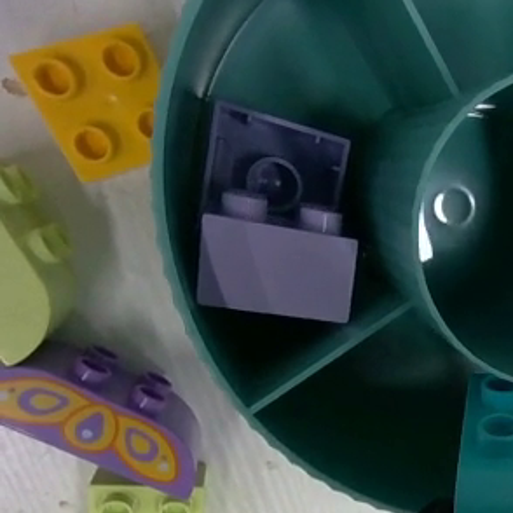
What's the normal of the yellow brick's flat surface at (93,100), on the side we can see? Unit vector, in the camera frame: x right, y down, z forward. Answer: (0.05, 0.07, -1.00)
